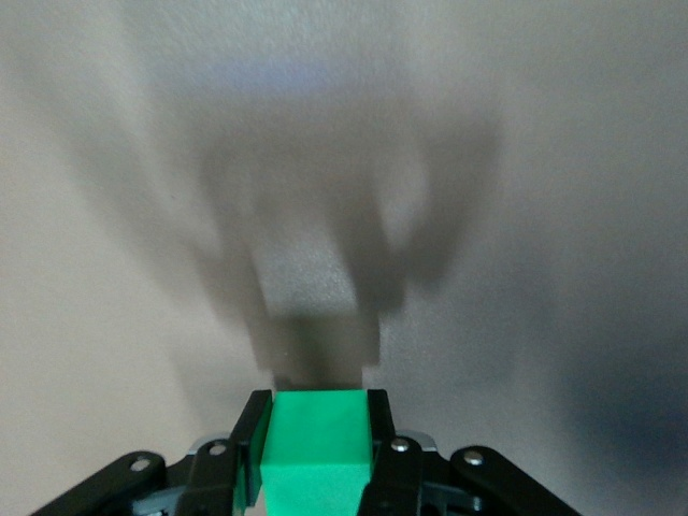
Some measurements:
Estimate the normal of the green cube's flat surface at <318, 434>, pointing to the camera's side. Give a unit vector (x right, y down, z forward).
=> [-0.03, -0.91, -0.42]
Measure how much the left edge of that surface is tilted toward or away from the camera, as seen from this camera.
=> Away by 5°.
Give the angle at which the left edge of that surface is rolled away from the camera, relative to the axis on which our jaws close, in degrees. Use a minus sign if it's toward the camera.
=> 1
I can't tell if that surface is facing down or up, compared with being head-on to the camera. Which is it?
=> Up.
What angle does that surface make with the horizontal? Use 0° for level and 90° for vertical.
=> 89°.
